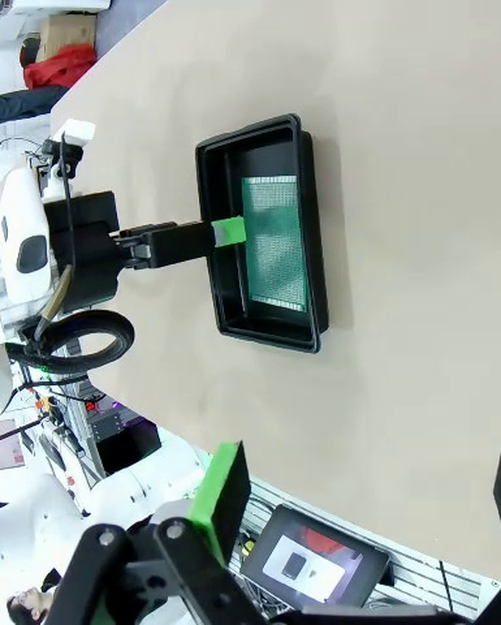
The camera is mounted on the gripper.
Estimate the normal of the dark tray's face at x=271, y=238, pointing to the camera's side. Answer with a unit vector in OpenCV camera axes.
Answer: [-0.76, 0.25, -0.60]
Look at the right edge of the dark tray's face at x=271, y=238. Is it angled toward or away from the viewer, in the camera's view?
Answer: toward
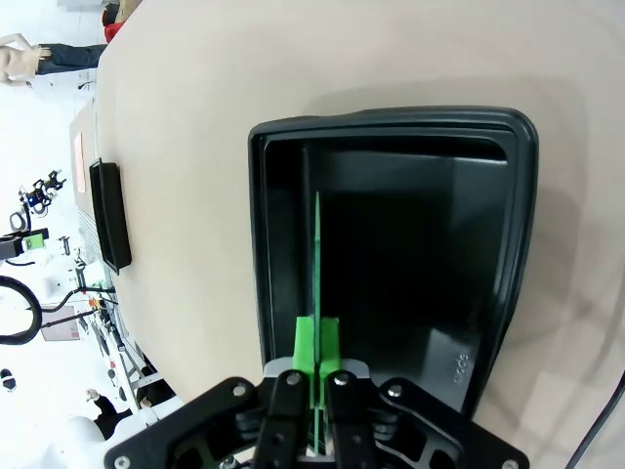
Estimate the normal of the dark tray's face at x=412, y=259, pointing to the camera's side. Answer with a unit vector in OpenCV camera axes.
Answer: [-0.71, 0.17, -0.68]
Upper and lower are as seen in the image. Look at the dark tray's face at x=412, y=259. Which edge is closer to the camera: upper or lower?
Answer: upper
